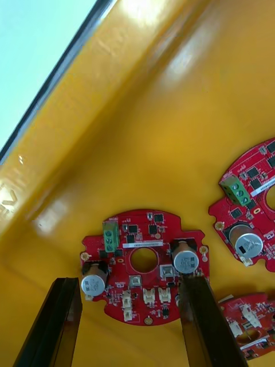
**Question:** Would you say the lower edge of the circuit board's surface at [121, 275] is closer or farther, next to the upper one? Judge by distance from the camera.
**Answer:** farther

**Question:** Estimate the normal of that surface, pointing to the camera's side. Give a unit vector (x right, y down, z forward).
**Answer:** (-0.03, 0.17, -0.99)

